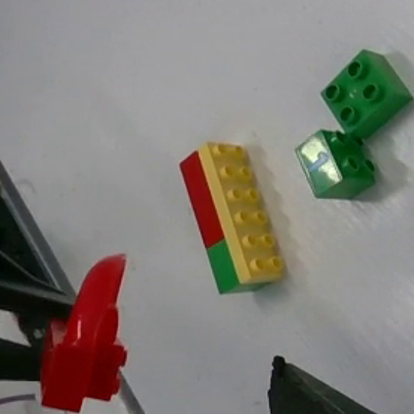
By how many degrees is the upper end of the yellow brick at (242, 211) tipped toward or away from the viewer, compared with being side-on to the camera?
Away by 18°

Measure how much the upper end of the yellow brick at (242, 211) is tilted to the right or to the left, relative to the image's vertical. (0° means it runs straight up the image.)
Left by 18°

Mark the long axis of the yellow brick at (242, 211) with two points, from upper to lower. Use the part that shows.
(218, 139) and (265, 283)

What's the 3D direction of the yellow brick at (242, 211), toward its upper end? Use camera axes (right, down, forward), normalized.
(-0.29, -0.90, 0.33)

